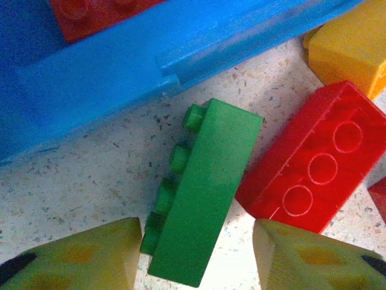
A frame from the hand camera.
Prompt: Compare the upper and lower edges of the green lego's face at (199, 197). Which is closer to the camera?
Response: Upper

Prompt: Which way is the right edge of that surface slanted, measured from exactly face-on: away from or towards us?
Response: Away

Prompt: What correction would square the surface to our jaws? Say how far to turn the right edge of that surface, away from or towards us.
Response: Turn it towards us by 8°

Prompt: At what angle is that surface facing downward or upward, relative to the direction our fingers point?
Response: Up by 20°

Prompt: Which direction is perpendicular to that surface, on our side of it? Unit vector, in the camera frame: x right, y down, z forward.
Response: (0.11, 0.13, -0.99)

